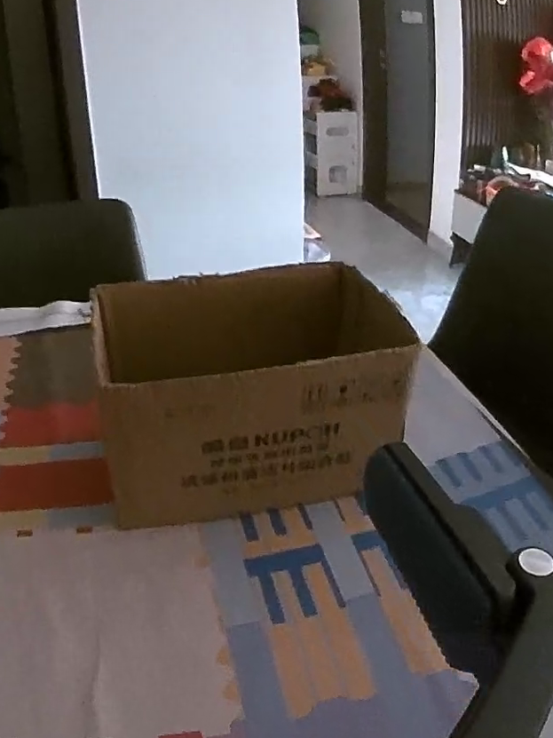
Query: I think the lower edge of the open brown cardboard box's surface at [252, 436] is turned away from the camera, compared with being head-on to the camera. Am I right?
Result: yes
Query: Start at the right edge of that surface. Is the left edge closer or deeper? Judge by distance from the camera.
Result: closer
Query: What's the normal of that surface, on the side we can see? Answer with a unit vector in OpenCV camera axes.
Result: (0.26, 0.58, -0.77)
